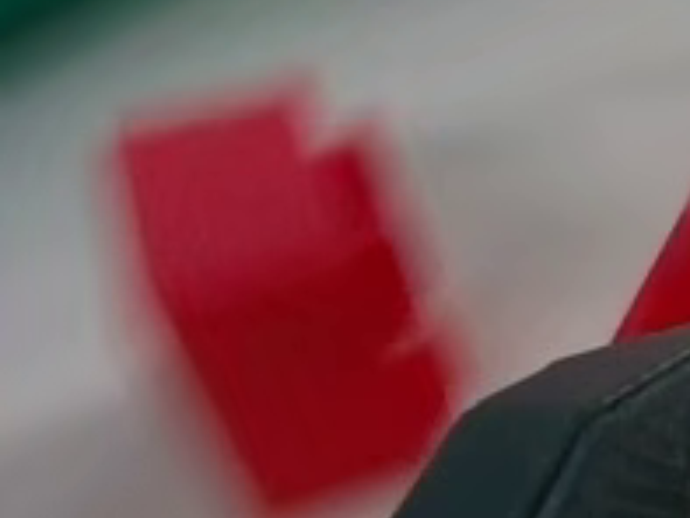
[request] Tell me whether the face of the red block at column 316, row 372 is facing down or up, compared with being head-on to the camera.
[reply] down
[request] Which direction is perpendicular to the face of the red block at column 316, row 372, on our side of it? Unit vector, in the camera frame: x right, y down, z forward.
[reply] (0.10, 0.54, -0.84)
